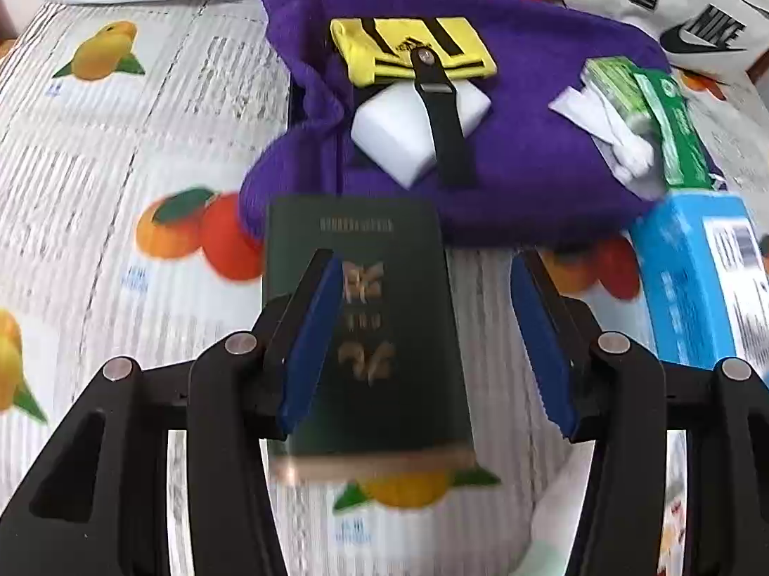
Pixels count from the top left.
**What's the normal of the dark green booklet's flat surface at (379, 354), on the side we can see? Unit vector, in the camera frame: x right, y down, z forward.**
[0.16, -0.28, -0.95]

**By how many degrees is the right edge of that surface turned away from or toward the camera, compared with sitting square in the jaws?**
Away from the camera by 13 deg.

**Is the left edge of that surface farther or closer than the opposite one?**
Closer.

